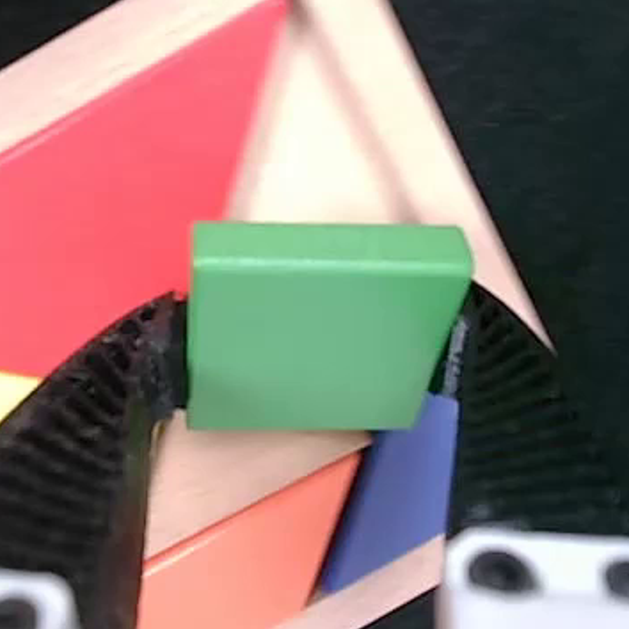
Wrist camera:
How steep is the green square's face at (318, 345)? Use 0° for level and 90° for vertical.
22 degrees

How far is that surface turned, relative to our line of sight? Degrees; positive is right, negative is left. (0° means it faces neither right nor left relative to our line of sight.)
8

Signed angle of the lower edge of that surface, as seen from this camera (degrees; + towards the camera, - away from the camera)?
-45

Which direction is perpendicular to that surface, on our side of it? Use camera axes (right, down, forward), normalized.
(0.09, 0.68, -0.72)

